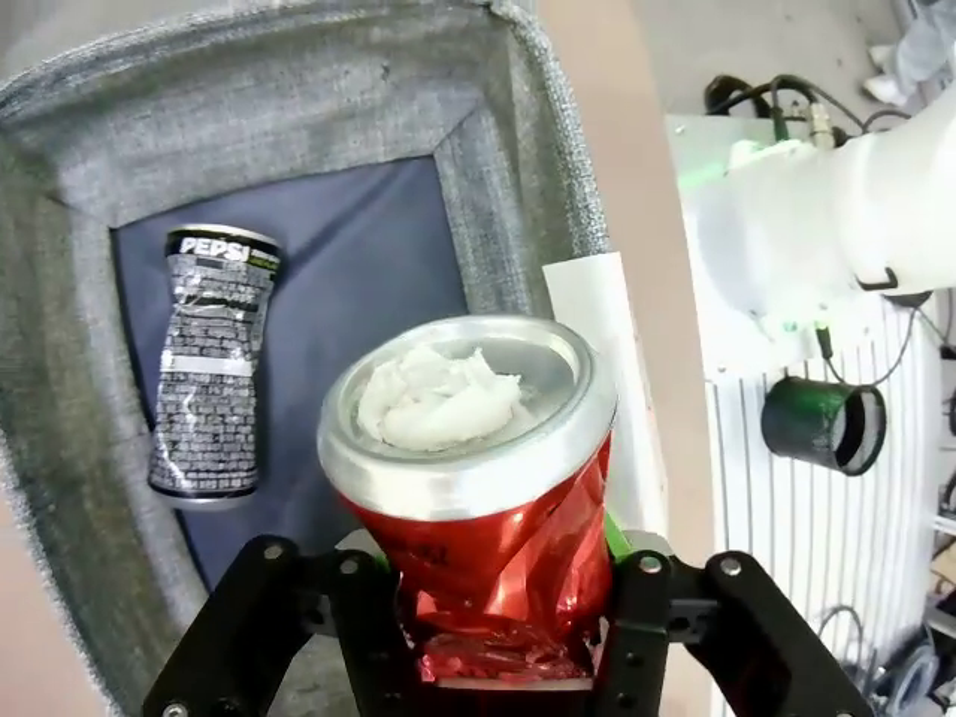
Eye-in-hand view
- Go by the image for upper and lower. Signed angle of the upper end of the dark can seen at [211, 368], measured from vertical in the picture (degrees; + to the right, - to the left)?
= 6
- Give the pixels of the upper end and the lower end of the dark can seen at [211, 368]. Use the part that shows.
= [233, 227] and [202, 510]
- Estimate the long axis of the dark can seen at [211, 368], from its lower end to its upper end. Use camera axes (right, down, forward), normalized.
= (0.14, -0.99, -0.02)
